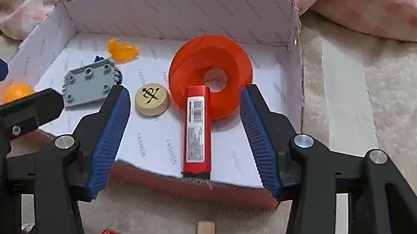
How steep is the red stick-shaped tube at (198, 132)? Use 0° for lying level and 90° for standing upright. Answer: 15°
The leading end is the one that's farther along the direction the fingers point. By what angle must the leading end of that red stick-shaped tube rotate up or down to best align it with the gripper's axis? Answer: turn it down by 40°
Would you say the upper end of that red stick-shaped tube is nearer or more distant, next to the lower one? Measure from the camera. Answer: more distant
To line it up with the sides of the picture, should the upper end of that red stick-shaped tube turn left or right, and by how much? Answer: 0°
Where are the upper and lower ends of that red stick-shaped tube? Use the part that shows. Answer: (197, 85) and (198, 178)
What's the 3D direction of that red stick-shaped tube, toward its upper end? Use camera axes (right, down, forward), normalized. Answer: [-0.02, -0.97, 0.26]
